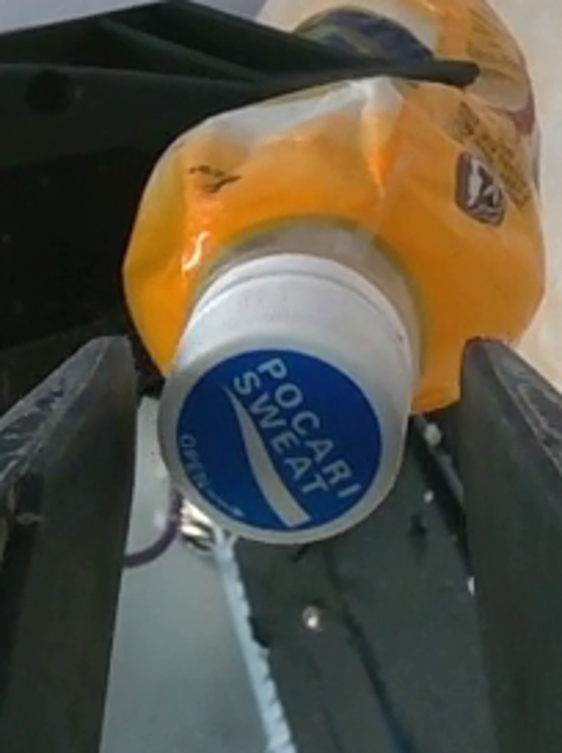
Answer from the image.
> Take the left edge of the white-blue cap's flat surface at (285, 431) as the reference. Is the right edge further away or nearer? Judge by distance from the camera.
nearer
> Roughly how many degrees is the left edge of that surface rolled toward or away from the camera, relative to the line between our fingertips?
7° away from the camera
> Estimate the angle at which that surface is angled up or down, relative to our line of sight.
27° down
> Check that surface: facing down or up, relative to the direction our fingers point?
up
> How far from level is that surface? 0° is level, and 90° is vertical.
63°
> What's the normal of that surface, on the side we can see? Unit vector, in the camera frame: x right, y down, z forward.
[-0.15, 0.42, -0.90]
